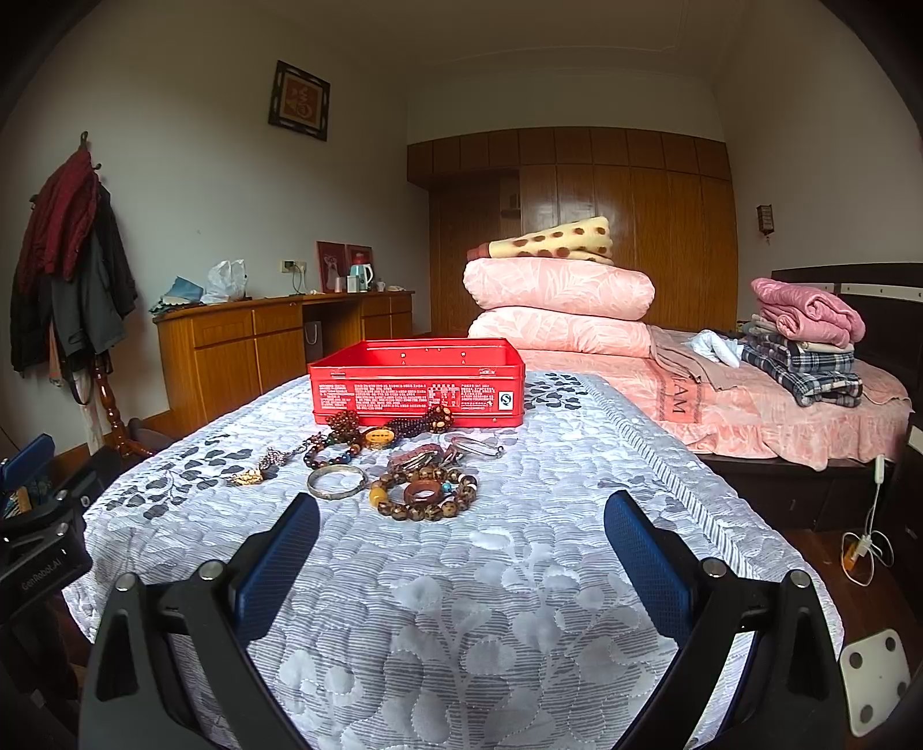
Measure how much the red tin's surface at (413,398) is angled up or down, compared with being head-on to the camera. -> 15° down
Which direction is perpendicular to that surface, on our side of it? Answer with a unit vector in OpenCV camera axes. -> x=-0.03, y=0.20, z=-0.98
